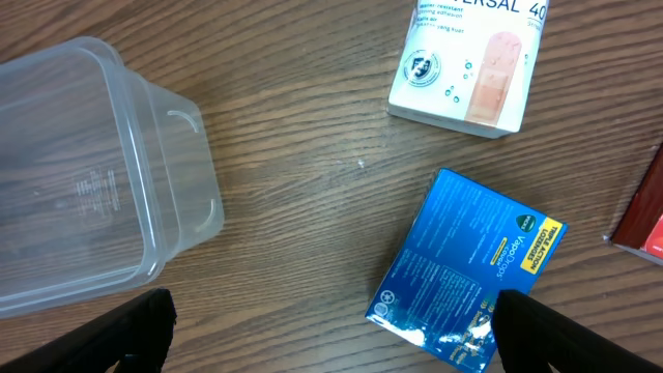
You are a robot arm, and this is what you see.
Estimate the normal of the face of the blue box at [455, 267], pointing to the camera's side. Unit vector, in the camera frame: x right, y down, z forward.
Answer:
x=-0.19, y=0.03, z=-0.98
